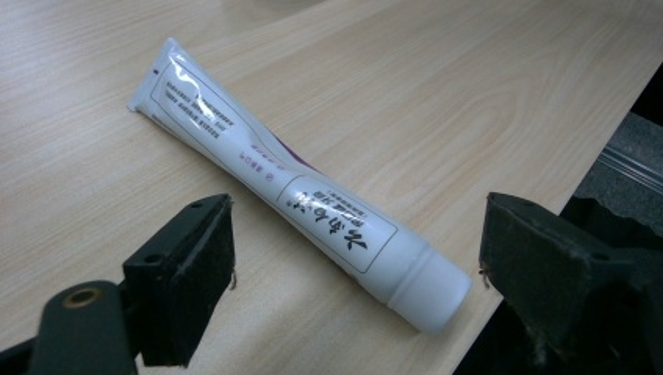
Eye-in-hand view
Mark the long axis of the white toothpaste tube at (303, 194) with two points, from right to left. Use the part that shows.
(454, 311) and (143, 69)
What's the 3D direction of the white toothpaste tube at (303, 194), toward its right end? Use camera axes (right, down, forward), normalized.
x=0.75, y=0.55, z=-0.36
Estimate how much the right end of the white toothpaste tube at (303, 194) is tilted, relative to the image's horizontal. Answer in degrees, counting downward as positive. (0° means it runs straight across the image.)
38
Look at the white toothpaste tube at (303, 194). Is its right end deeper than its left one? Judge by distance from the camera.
no
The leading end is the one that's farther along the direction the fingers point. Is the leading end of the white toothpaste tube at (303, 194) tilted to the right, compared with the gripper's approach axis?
no
